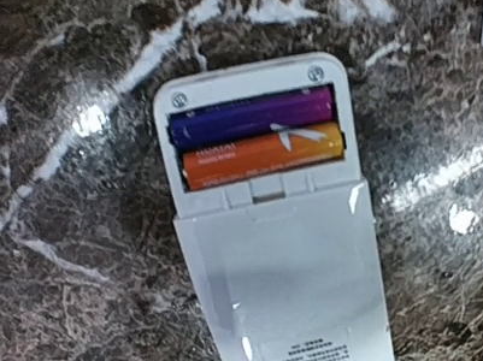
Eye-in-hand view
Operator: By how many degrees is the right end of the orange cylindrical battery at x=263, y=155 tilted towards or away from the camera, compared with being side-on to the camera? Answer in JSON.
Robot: {"direction": "none", "degrees": 0}
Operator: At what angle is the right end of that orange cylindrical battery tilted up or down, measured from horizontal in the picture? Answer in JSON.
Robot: {"direction": "up", "degrees": 13}
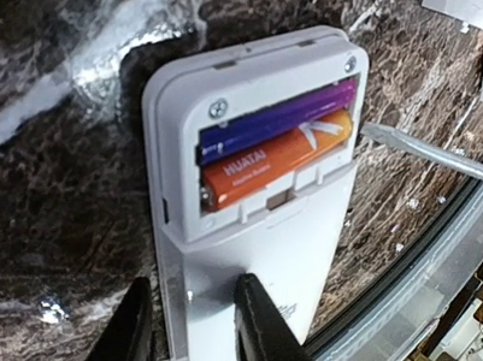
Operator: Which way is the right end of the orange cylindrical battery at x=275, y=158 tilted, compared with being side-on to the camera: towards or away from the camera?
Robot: Away.
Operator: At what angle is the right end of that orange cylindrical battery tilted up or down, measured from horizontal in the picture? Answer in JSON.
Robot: {"direction": "up", "degrees": 27}
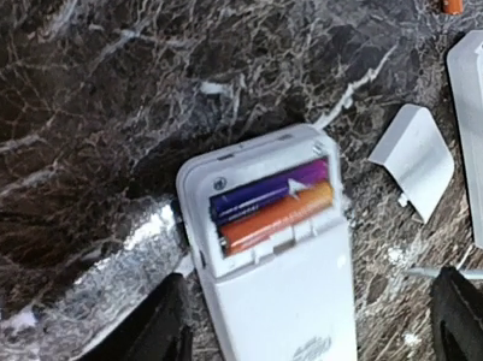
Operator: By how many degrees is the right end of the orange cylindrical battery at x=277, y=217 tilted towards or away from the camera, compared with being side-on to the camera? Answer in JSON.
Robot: {"direction": "away", "degrees": 24}
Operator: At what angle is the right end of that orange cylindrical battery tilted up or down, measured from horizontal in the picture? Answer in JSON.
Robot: {"direction": "up", "degrees": 26}
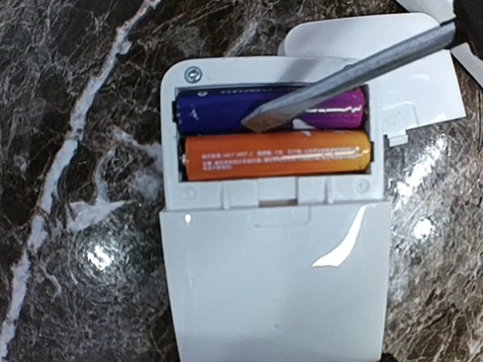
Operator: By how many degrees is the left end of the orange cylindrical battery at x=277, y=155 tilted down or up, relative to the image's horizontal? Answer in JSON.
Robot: {"direction": "down", "degrees": 2}
